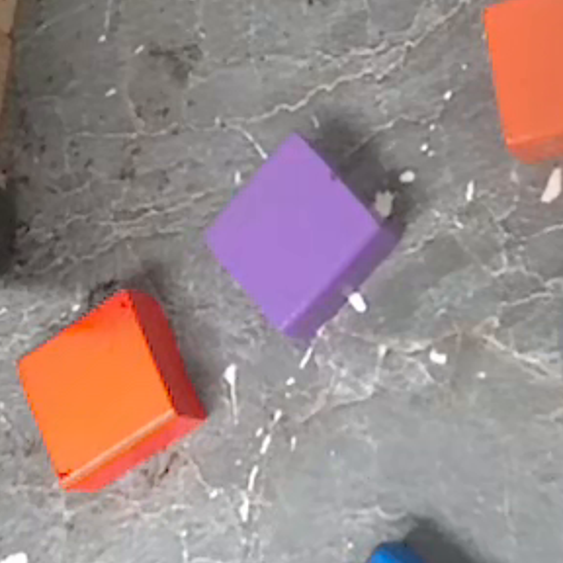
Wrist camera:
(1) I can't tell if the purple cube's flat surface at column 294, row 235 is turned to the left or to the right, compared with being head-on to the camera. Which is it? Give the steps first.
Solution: Normal (right, down, forward): (-0.38, -0.15, -0.91)
Result: left
